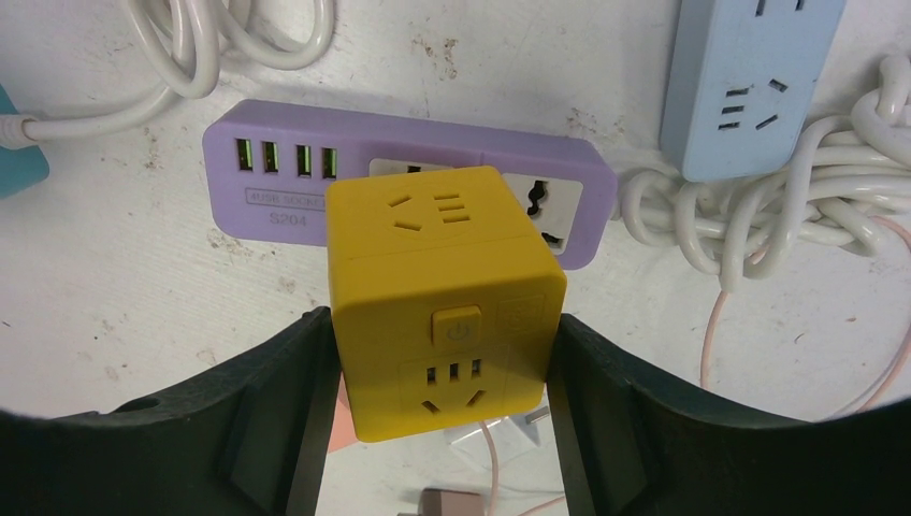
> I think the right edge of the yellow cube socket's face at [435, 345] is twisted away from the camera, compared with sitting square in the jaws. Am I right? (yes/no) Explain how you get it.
Normal (right, down, forward): [0.21, 0.55, -0.81]
Line between the fingertips: [1.00, 0.00, 0.01]
Result: Yes
